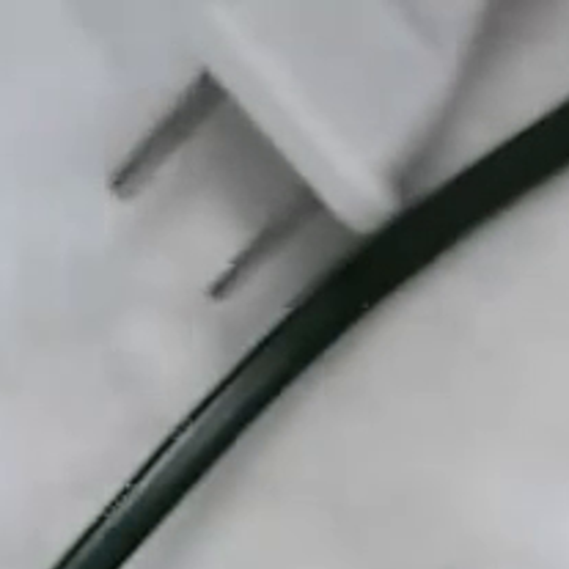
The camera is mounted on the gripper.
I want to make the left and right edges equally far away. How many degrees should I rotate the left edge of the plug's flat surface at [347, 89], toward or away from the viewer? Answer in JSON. {"turn": "toward", "degrees": 3}
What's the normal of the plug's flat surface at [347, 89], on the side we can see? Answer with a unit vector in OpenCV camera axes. x=-0.10, y=0.07, z=-0.99
